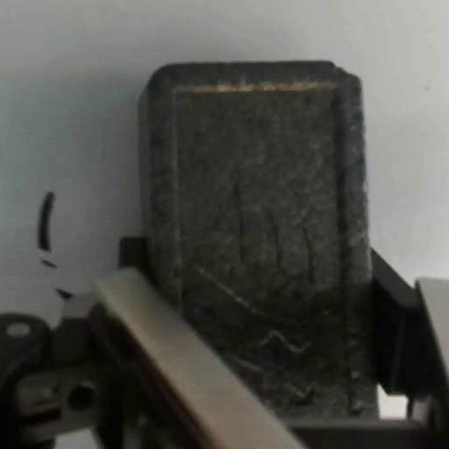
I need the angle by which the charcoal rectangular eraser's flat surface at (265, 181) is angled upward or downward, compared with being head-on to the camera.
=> 5° upward
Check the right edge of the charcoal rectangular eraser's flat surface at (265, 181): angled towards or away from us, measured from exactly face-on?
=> Away from us
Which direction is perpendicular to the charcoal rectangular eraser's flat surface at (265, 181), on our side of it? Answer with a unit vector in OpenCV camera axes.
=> x=0.19, y=-0.02, z=-0.98
